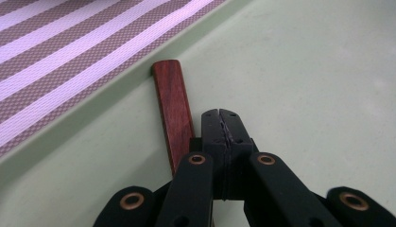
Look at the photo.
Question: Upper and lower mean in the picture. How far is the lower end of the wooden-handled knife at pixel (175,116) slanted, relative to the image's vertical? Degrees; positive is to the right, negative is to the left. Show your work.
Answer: Ends: lower (181,172); upper (168,59)
Result: 7

